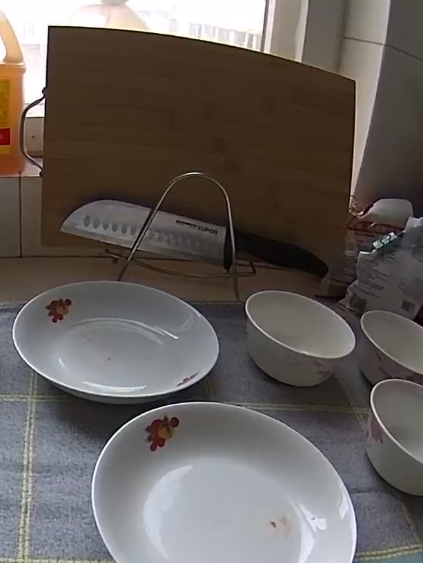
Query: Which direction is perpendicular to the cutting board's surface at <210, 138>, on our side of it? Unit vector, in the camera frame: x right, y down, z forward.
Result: [0.30, 0.16, -0.94]
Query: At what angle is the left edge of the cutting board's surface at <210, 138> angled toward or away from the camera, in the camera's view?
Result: toward by 18 deg
